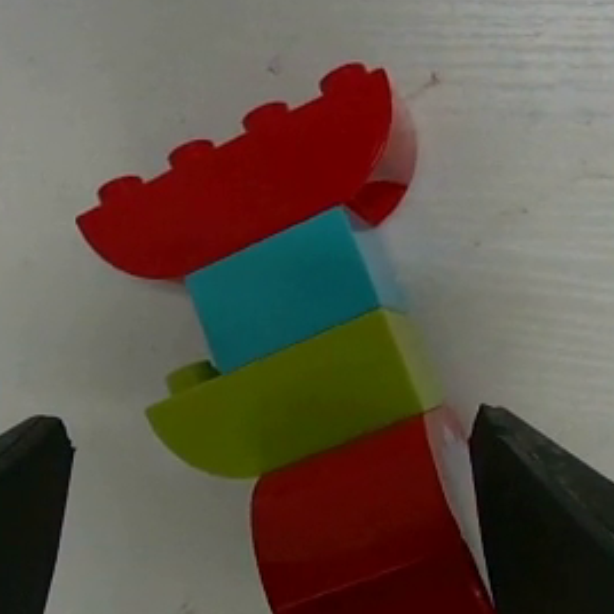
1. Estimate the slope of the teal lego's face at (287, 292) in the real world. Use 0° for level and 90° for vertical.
10°
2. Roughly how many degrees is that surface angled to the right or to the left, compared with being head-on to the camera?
16° left
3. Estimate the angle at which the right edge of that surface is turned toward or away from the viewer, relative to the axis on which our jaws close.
15° toward
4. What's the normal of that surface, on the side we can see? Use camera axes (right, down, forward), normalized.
x=-0.25, y=-0.01, z=-0.97
